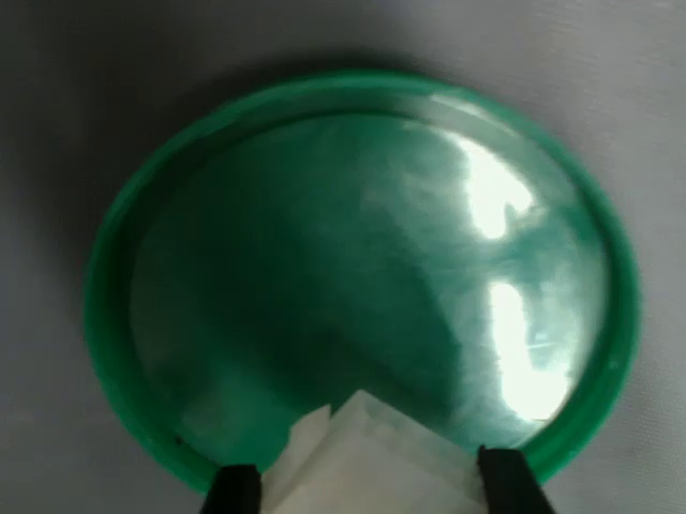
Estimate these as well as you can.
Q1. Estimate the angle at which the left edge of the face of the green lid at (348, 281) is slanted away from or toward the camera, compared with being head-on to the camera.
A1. Away from the camera by 2 deg

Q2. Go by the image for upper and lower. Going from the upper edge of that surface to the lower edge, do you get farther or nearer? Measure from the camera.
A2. Farther

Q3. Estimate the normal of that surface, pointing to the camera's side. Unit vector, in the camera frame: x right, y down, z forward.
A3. x=-0.04, y=0.42, z=-0.91

